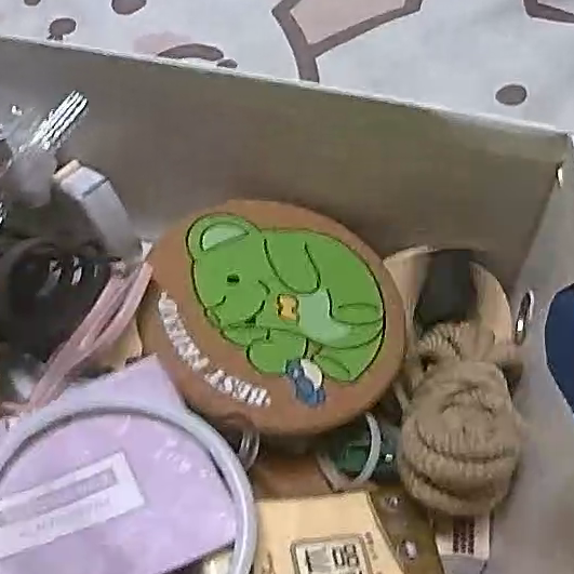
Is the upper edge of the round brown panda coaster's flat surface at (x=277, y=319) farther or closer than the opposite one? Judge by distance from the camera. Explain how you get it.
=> Normal (right, down, forward): [0.21, -0.60, -0.77]
Result: Farther.
